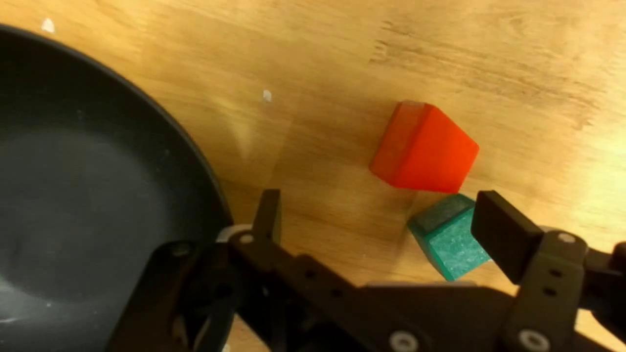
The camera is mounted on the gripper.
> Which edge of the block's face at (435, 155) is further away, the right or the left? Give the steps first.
Normal (right, down, forward): (0.10, 0.25, -0.96)
Result: Right
